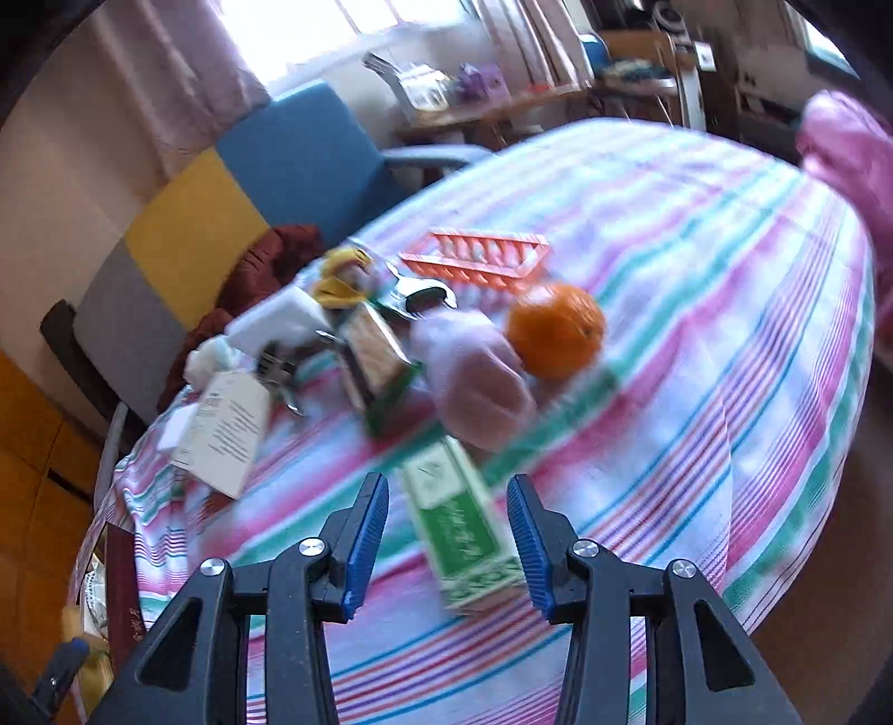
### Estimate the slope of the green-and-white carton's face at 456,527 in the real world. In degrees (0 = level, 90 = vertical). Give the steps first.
Normal (right, down, forward): x=-0.36, y=-0.62, z=-0.69
Up: x=-0.38, y=-0.63, z=-0.68
Result: 1 deg.

